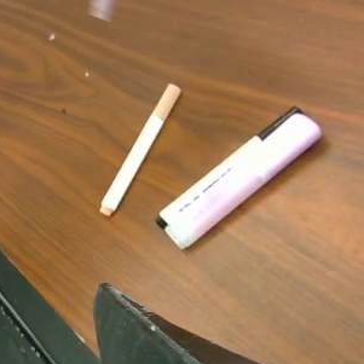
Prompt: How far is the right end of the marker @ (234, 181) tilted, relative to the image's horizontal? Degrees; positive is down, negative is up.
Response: -39

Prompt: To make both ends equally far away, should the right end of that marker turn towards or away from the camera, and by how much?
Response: 0°

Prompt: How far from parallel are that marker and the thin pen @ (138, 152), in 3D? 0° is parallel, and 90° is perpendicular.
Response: 25°

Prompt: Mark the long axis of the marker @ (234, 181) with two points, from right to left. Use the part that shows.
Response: (311, 117) and (167, 236)

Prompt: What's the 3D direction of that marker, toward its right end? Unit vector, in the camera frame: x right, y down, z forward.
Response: x=0.74, y=-0.67, z=-0.07

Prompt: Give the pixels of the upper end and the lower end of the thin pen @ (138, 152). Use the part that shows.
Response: (176, 85) and (103, 214)

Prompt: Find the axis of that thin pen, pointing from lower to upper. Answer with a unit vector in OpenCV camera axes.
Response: x=0.46, y=-0.87, z=0.20

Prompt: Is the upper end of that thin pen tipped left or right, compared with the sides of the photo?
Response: right

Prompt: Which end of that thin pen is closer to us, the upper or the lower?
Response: lower

